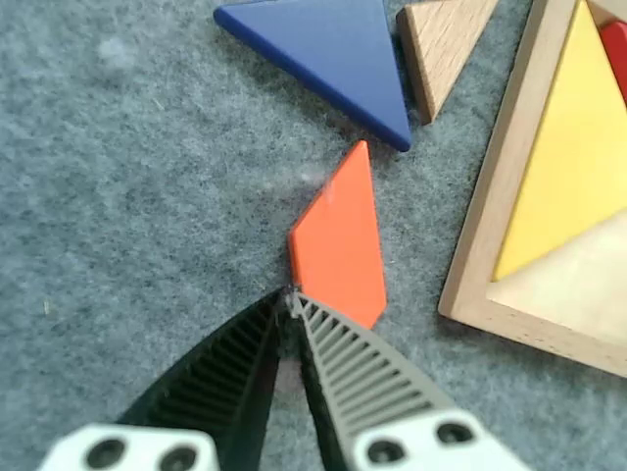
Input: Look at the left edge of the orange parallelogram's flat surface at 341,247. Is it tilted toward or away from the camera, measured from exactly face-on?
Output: Toward
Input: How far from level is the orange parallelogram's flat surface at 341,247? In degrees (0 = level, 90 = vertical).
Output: 1 deg
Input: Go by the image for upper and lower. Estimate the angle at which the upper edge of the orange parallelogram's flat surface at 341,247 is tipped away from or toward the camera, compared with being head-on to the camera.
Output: 3 deg toward
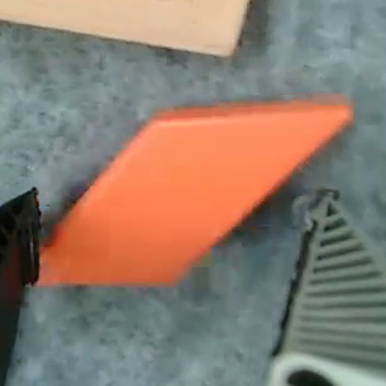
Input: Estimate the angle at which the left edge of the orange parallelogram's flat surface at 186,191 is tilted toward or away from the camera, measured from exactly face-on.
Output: 3 deg toward
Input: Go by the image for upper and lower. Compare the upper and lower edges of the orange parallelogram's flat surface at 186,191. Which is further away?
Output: Lower
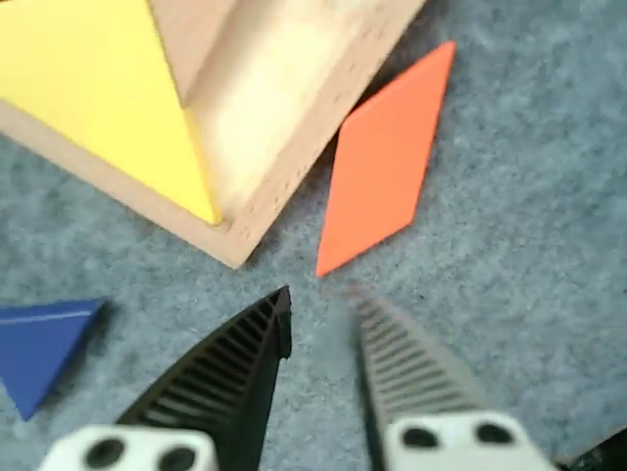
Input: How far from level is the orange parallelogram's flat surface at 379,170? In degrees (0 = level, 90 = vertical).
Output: 2 deg
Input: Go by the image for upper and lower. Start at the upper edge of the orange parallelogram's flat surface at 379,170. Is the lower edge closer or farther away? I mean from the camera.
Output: Farther away
